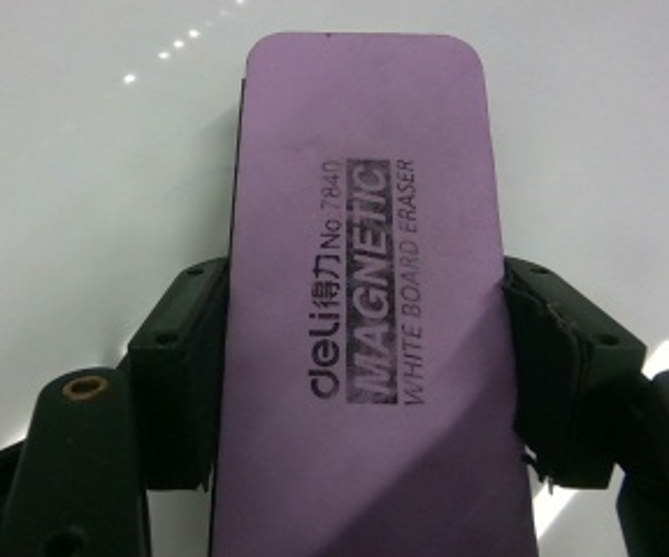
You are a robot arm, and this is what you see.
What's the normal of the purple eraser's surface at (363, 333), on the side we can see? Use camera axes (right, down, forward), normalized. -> x=0.05, y=-0.32, z=-0.95
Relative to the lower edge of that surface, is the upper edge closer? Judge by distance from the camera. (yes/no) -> No
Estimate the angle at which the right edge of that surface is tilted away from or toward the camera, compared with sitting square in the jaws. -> 0°
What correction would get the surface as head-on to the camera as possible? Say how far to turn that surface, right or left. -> Turn it left by 6°
